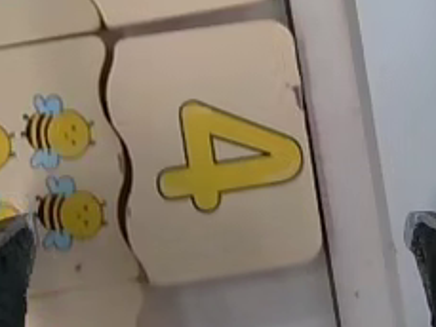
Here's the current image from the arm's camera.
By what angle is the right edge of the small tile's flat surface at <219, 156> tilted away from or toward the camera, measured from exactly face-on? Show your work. Normal (right, down, forward): (0.14, 0.01, -0.99)
Result: Away by 8 degrees
